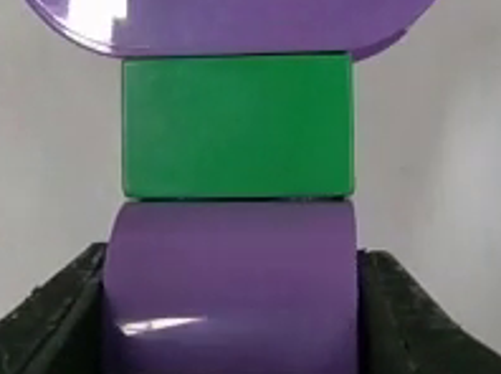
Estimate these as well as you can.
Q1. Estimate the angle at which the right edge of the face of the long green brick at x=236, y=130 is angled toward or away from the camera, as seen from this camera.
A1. 7 deg toward the camera

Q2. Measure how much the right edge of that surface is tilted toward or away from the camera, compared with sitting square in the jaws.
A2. 4 deg toward the camera

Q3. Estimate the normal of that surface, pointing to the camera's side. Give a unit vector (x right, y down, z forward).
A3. x=-0.10, y=0.03, z=-0.99

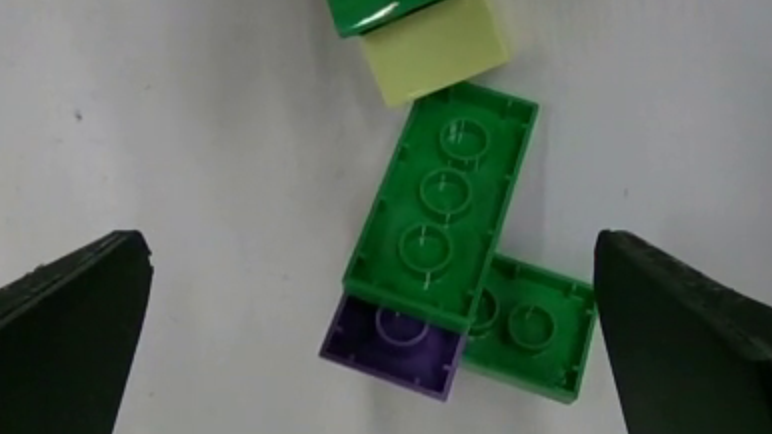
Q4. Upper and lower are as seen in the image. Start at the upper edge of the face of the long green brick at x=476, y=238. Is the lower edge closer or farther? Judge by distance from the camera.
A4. Closer

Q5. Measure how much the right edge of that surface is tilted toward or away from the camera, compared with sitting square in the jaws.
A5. 2 deg toward the camera

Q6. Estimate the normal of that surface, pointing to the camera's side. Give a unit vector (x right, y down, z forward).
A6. x=-0.06, y=-0.29, z=-0.95

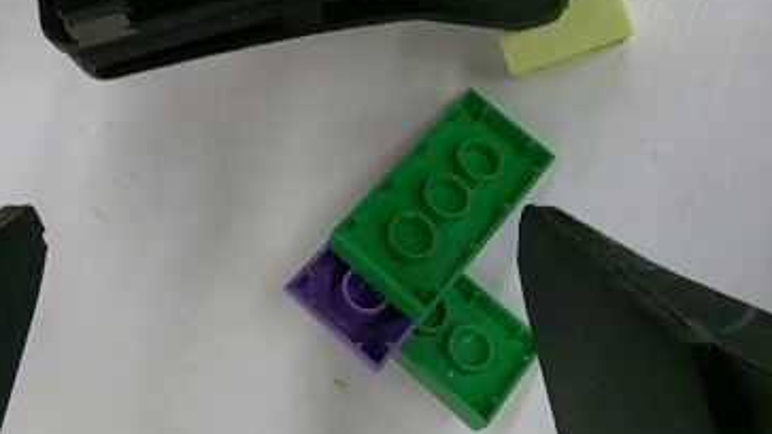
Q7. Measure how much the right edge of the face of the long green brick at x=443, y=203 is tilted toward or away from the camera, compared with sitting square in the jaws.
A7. 8 deg away from the camera

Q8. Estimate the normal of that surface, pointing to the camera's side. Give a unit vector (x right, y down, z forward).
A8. x=0.22, y=-0.42, z=-0.88

